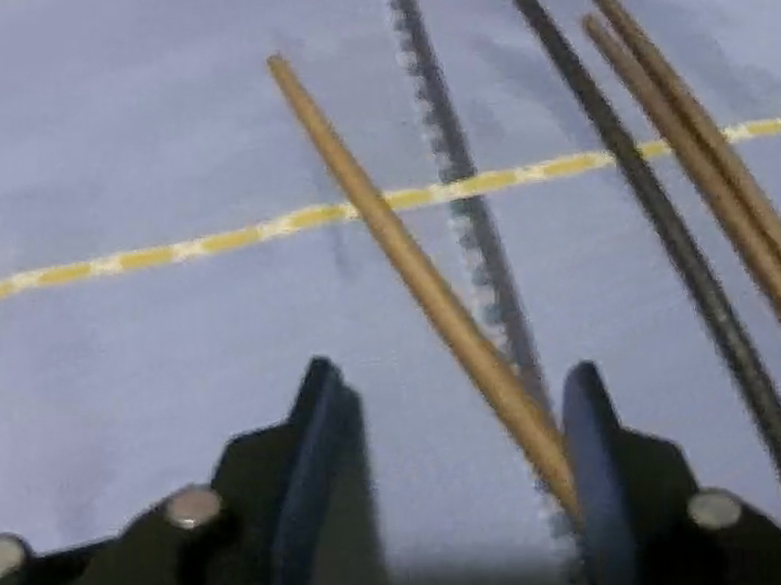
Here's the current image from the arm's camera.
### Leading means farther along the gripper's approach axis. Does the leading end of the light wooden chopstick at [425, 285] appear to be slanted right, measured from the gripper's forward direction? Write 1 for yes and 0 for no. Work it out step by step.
Ends: upper [268, 57]; lower [587, 507]
Axis, lower to upper (right, down, forward): x=-0.51, y=-0.76, z=0.41
Fingers: x=0.07, y=-0.35, z=0.93
Result: 0

